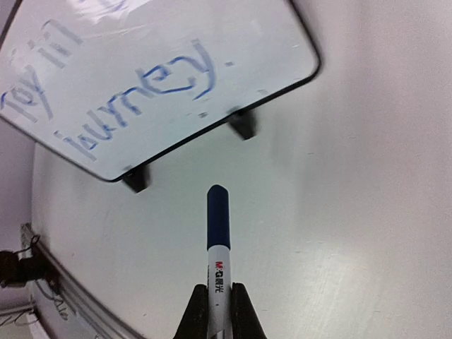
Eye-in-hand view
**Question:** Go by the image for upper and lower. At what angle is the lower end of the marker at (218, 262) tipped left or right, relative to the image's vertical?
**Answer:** right by 1°

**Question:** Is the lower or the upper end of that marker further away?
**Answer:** upper

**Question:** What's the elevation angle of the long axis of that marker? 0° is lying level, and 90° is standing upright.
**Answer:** 43°

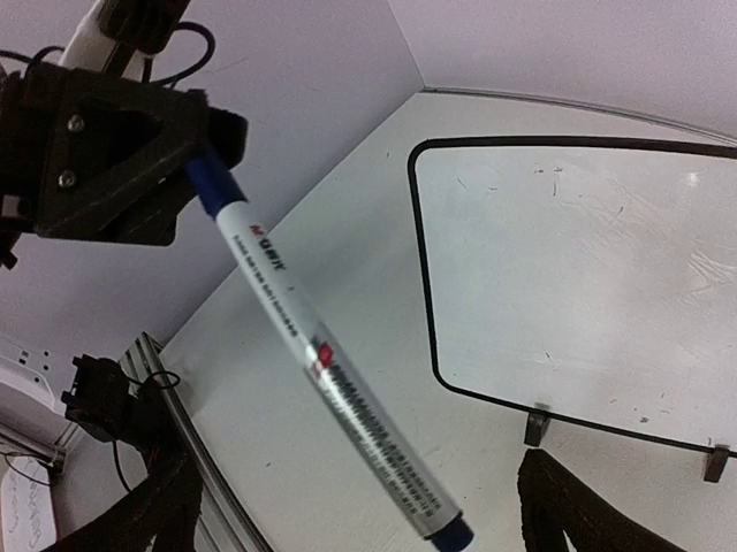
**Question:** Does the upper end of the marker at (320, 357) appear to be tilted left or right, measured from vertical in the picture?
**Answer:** left

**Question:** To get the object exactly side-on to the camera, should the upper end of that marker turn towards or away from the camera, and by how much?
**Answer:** turn it towards the camera by 13°

